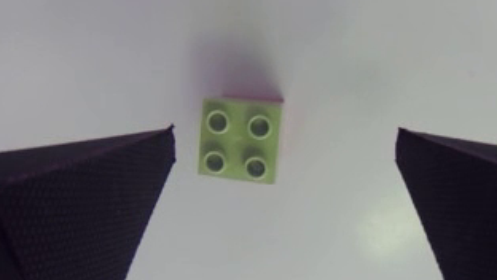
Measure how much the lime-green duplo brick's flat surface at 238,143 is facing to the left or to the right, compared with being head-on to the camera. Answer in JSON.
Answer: {"direction": "left", "degrees": 12}
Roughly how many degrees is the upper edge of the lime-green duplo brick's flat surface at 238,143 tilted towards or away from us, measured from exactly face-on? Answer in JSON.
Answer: {"direction": "towards", "degrees": 8}
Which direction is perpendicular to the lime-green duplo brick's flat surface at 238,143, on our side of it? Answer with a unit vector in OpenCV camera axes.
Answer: [-0.18, 0.13, -0.98]
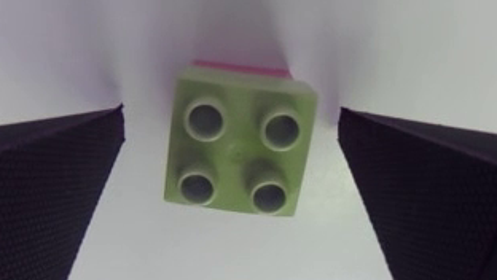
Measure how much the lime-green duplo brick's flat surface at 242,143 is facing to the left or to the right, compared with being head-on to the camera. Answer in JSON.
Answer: {"direction": "left", "degrees": 2}
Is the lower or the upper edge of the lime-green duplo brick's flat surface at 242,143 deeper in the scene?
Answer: lower
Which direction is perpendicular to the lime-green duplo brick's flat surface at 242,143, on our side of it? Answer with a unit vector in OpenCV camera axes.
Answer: [-0.02, 0.32, -0.95]
